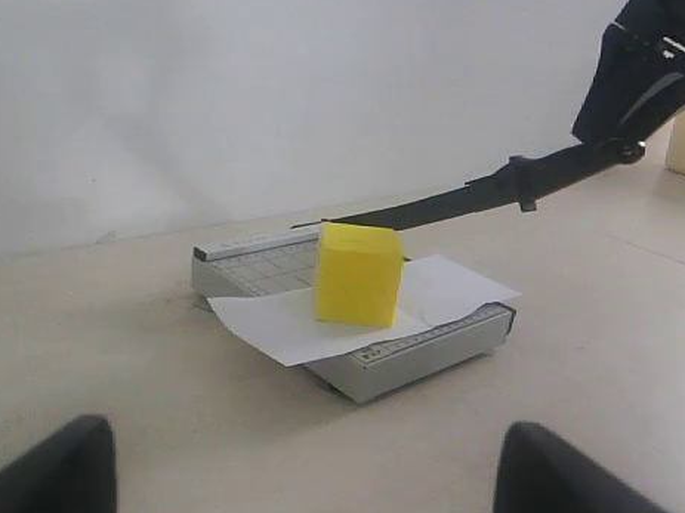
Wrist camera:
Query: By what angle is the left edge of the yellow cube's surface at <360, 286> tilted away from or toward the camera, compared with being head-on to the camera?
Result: 6° toward.
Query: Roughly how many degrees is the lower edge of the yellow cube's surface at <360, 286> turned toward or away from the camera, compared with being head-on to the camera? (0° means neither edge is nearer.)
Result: 25° away.
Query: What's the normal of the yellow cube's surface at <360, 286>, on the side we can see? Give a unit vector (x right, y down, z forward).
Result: [0.07, 0.38, -0.92]
